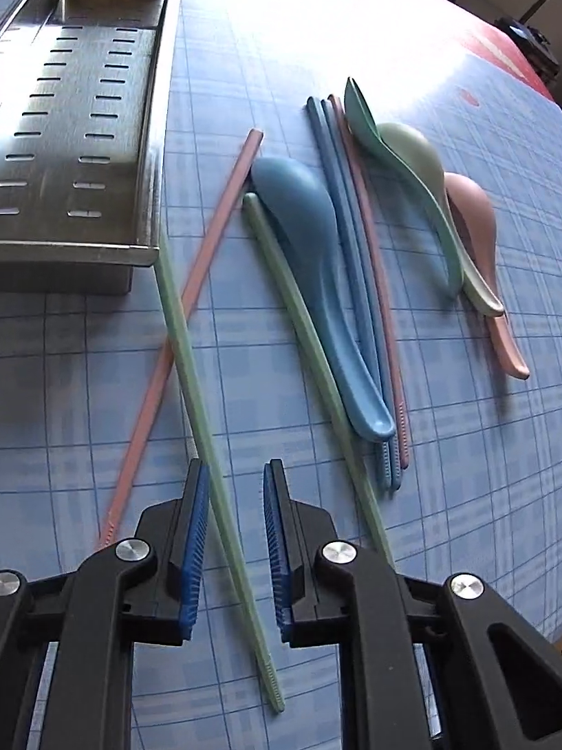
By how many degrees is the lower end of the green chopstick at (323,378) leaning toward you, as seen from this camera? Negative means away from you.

3

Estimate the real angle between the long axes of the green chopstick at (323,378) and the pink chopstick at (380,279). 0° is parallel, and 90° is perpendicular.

18 degrees

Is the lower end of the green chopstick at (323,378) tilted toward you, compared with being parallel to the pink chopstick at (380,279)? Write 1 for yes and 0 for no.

0

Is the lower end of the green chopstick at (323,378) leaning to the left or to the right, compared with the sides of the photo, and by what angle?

To the right by 21 degrees

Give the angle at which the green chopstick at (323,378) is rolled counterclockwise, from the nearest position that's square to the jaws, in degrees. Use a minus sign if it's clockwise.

22

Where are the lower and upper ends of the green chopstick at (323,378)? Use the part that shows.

(388,565) and (246,193)

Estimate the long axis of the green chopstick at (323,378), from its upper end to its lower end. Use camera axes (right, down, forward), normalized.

[0.35, 0.93, -0.09]

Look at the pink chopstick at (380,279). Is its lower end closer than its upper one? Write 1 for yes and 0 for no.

1

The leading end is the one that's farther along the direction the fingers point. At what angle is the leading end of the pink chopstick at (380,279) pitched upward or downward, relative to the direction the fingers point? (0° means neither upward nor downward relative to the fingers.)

Upward by 60 degrees

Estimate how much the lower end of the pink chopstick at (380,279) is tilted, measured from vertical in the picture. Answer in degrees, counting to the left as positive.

-11

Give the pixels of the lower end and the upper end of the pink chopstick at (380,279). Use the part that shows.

(404,468) and (334,94)

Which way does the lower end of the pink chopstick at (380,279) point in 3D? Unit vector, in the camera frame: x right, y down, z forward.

[0.07, 0.97, -0.22]

